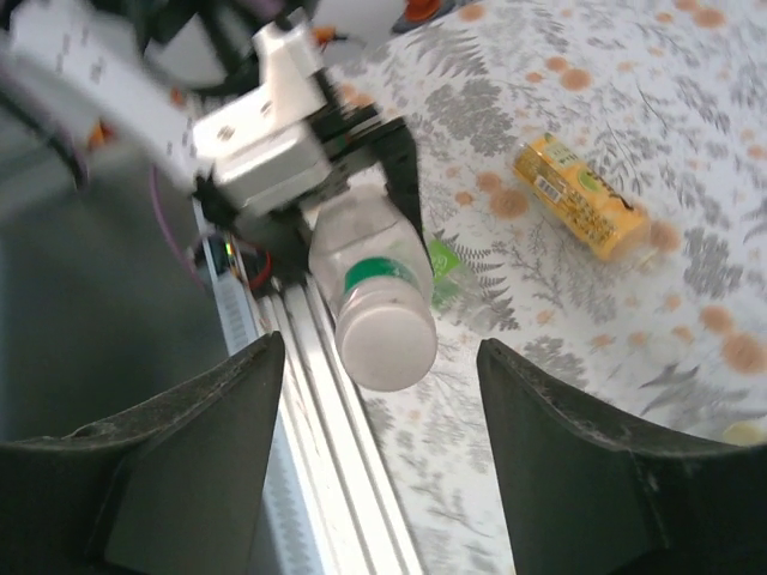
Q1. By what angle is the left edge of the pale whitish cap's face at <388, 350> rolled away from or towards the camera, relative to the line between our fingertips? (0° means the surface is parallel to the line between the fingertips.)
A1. 6 degrees towards

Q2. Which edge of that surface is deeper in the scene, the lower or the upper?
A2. lower

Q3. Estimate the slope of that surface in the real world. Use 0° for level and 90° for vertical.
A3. 44 degrees

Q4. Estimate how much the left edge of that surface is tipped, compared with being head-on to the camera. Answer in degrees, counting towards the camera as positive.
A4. 7

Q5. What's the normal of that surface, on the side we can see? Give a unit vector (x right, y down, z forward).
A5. [0.09, 0.28, -0.95]

